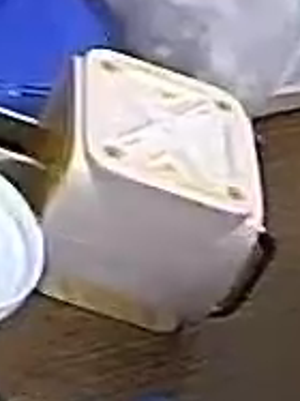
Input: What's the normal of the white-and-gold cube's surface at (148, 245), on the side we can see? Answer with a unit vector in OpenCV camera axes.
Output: (0.06, 0.63, -0.77)
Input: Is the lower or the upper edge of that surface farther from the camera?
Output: lower
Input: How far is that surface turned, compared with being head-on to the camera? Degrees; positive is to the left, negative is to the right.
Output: -4
